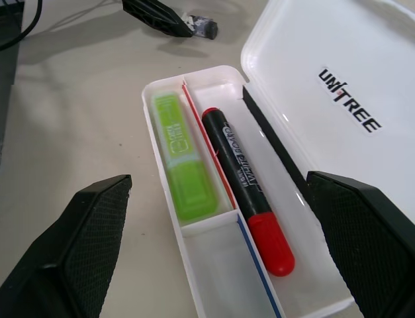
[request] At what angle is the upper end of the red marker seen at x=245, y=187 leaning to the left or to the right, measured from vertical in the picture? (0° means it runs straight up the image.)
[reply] 25° to the left.
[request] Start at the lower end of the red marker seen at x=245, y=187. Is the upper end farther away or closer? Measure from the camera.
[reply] Farther away.
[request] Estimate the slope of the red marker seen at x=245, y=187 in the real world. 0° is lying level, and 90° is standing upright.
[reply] 2°.
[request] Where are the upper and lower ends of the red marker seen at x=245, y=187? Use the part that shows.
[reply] x=208, y=109 and x=286, y=275
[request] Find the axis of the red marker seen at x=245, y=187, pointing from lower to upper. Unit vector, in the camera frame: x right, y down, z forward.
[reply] (-0.32, -0.78, 0.54)
